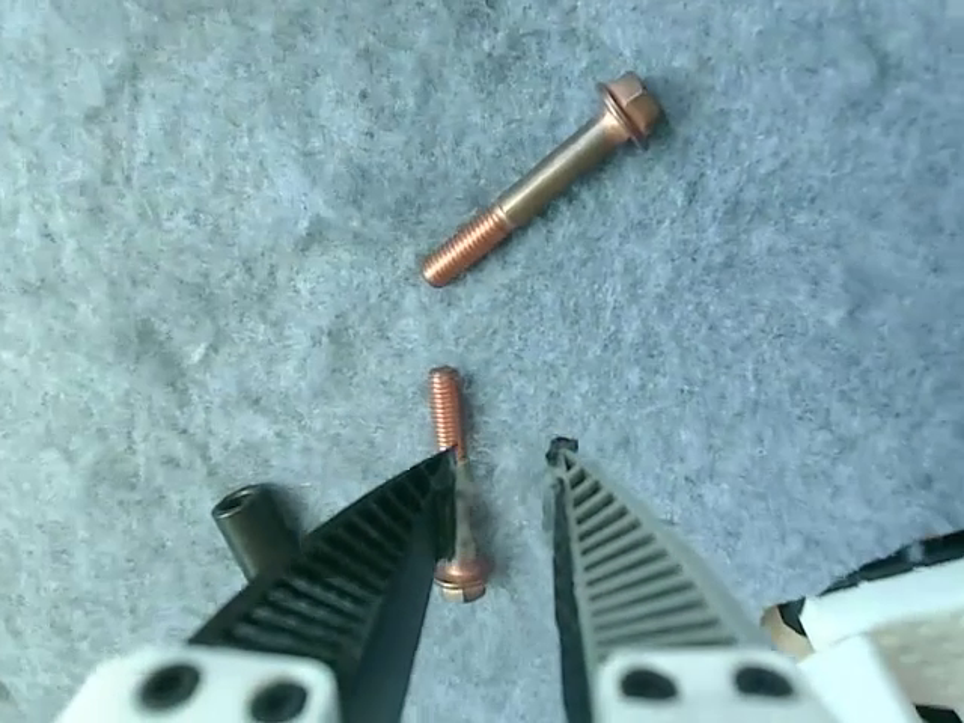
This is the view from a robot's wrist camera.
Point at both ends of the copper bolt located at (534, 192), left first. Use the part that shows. (426, 280) and (652, 95)
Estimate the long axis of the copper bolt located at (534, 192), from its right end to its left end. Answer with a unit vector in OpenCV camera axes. [-0.75, 0.54, 0.38]
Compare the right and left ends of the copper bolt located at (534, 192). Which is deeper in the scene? Left.
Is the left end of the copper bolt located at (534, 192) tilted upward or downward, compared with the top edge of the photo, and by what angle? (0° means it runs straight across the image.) Down by 39 degrees.
